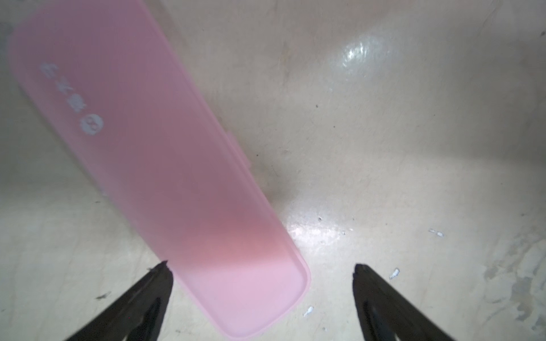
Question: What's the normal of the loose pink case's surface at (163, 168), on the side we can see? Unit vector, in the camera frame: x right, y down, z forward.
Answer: (0.22, 0.12, -0.97)

